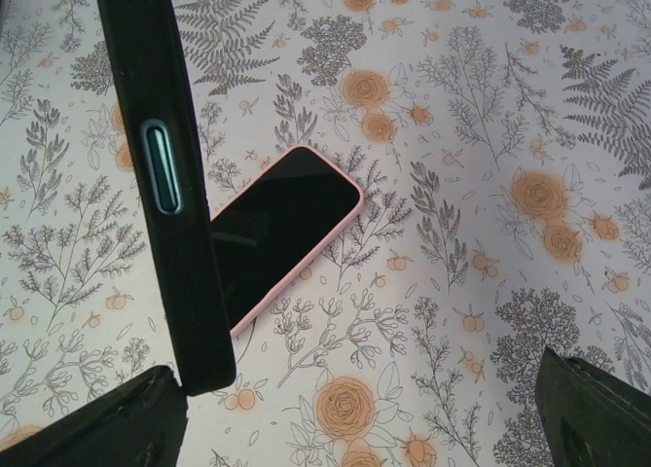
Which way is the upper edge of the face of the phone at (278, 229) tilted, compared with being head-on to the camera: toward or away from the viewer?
Away.

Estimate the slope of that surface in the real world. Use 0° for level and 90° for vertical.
1 degree.

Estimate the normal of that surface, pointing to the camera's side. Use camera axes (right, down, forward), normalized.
[-0.04, -0.34, -0.94]

